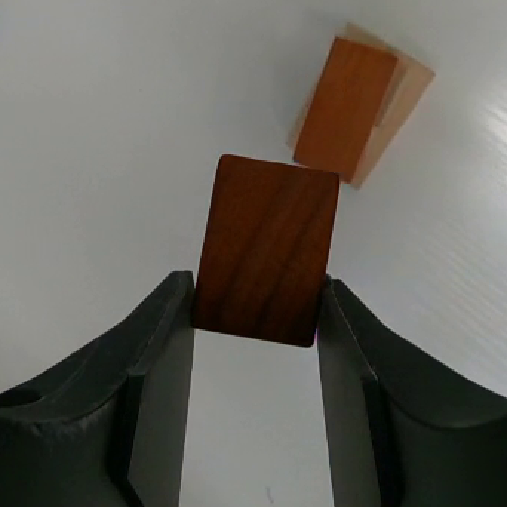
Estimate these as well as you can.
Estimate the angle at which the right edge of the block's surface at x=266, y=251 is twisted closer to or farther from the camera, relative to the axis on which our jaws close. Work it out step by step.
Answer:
Normal (right, down, forward): x=-0.03, y=-0.04, z=-1.00
Line between the fingertips: x=1.00, y=-0.01, z=-0.01
Result: 1° closer.
